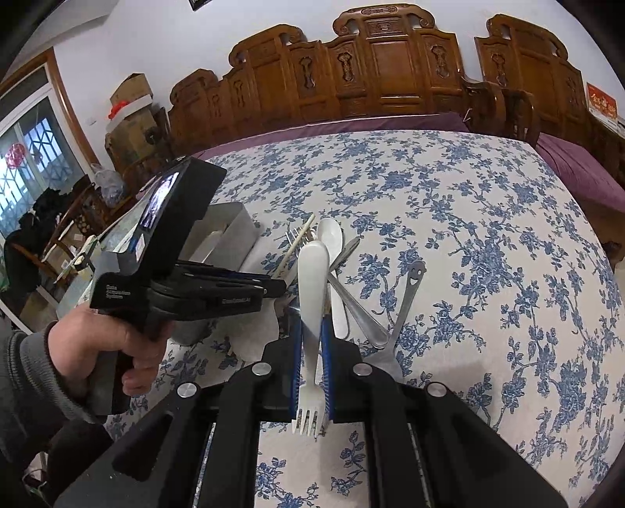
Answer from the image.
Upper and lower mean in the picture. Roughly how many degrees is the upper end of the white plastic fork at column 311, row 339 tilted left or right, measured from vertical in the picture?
1° right

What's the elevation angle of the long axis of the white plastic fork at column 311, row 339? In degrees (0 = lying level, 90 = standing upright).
66°

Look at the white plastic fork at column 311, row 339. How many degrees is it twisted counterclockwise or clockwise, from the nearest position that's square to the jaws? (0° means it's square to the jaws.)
0°

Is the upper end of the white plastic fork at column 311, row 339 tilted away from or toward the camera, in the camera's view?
toward the camera

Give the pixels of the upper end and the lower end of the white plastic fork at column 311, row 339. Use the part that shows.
column 312, row 240 and column 310, row 437

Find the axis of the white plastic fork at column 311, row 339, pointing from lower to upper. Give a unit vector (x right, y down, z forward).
(0.01, -0.90, -0.44)

